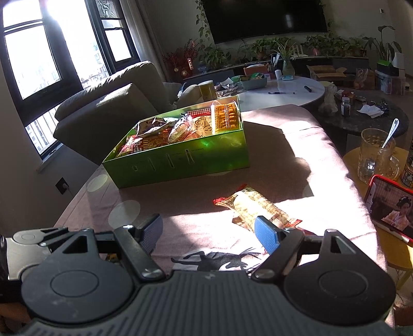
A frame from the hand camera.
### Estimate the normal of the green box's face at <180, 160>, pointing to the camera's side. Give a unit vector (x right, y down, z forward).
[-0.11, 0.58, -0.81]

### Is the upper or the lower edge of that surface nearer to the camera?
the upper edge

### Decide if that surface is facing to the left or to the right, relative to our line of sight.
to the left

